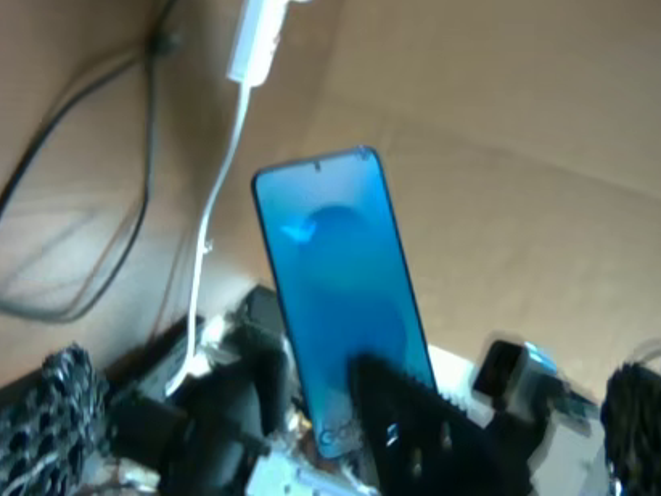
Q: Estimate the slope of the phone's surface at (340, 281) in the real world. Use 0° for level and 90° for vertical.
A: 68 degrees
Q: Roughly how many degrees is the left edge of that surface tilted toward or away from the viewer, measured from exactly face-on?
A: 18 degrees toward the viewer
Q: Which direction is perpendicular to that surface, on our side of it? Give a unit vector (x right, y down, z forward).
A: (0.29, -0.02, -0.96)
